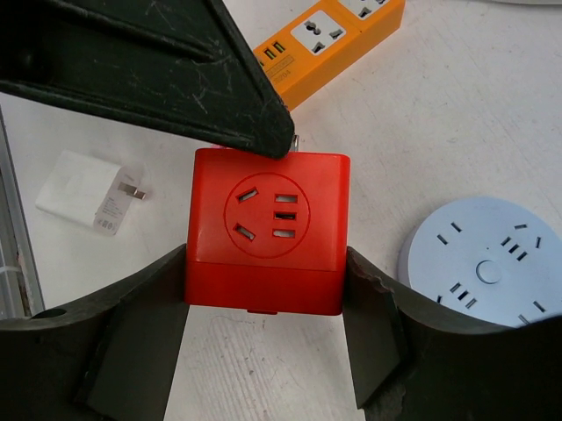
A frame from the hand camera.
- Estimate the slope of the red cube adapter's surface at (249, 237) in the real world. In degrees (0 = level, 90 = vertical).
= 13°
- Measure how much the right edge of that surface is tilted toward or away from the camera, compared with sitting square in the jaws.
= 3° toward
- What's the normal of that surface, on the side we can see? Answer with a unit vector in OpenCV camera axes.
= (-0.04, -0.09, -1.00)
